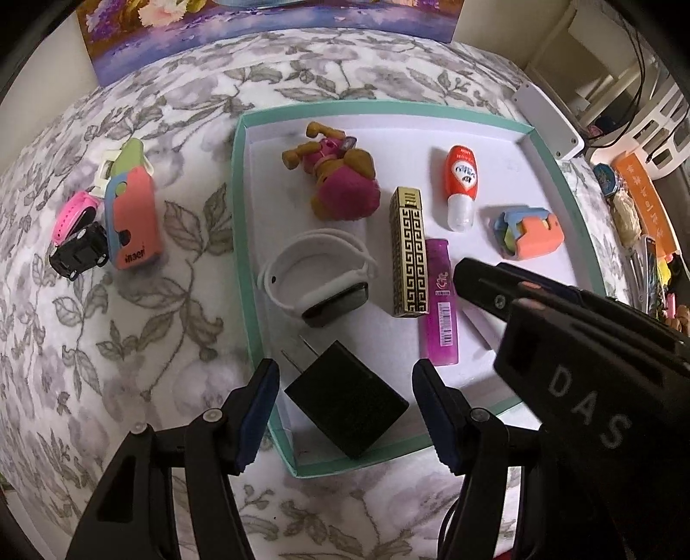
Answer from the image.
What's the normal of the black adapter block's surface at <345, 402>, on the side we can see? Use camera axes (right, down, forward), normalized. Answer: (0.05, -0.30, -0.95)
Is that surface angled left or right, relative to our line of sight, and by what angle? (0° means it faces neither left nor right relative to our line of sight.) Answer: 3 degrees right
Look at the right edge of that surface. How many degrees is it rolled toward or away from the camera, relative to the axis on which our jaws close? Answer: 2 degrees away from the camera
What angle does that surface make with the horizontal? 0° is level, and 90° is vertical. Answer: 4 degrees
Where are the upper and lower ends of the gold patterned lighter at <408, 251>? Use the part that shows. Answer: <401, 186> and <412, 317>
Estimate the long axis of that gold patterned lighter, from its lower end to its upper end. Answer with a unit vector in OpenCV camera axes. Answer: (-0.01, -0.97, 0.26)
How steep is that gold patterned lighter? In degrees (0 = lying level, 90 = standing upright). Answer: 1 degree
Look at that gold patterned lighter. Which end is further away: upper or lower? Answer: the upper end
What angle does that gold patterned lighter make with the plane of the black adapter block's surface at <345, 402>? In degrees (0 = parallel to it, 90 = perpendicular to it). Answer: 2 degrees
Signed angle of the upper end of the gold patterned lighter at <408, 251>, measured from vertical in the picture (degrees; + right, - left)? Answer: -5
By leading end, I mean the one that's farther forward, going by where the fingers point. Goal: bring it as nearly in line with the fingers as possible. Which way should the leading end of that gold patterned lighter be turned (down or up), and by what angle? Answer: turn it 63 degrees down
